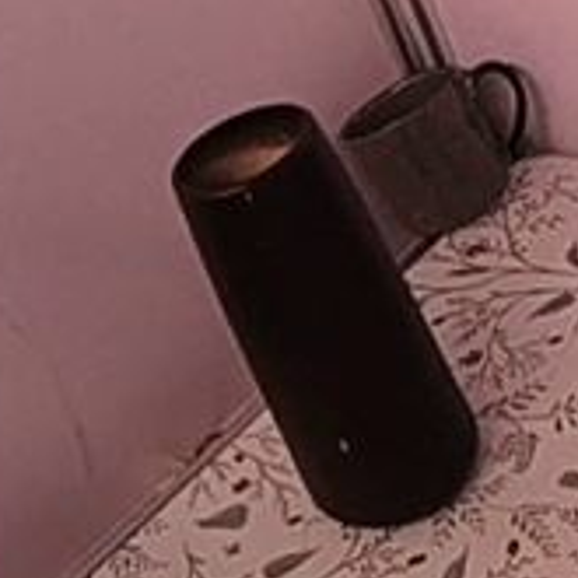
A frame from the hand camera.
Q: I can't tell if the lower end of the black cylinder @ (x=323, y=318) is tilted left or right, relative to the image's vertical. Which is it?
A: right
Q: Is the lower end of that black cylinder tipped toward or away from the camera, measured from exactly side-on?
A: away
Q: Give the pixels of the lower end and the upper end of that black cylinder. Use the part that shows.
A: (x=419, y=517) and (x=223, y=121)
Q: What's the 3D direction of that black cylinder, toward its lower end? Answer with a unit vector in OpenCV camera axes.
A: (0.39, 0.77, 0.50)
